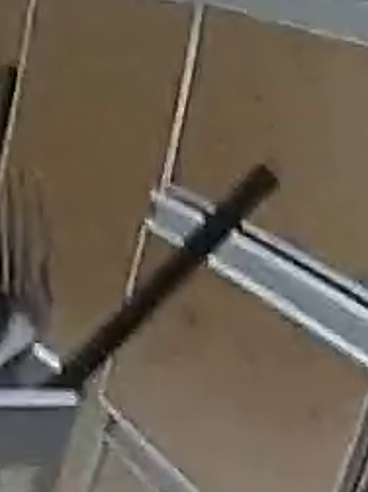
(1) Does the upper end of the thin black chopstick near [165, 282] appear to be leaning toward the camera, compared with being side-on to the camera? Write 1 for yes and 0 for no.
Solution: 1
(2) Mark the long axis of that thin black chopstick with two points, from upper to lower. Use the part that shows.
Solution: [272, 170] and [55, 391]
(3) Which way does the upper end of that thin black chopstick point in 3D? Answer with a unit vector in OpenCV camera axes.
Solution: (0.69, -0.68, -0.22)
